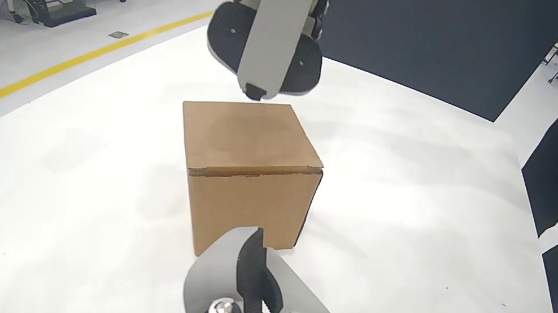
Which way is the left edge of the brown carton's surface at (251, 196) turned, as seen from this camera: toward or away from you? Toward
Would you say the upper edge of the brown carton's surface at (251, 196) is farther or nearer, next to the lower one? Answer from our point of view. Nearer
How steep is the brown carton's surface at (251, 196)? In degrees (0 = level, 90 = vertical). 85°
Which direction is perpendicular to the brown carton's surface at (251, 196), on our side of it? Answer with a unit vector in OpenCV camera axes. (0.26, 0.53, -0.81)
